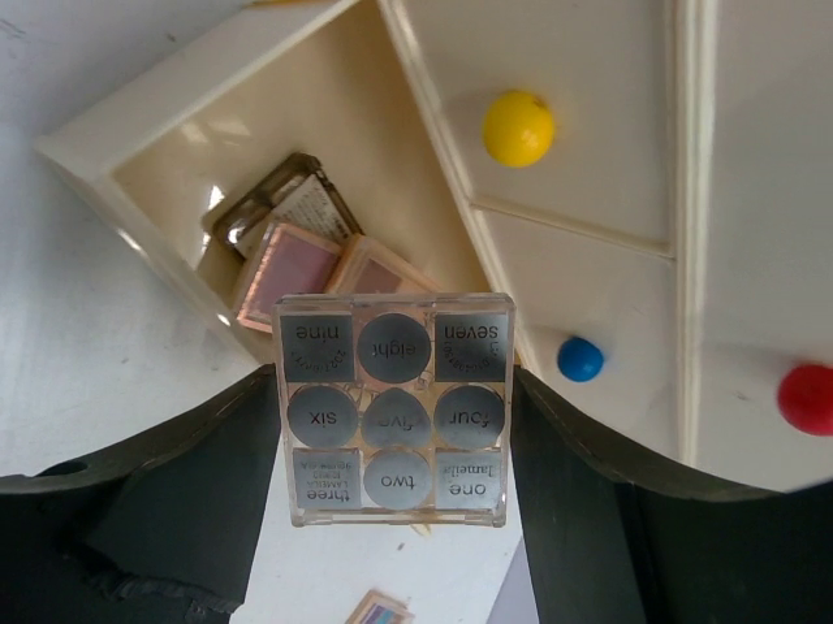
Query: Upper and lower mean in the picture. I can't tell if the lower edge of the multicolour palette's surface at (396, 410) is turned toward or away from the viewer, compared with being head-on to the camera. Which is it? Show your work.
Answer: Normal (right, down, forward): [-0.01, 0.12, -0.99]
Result: away
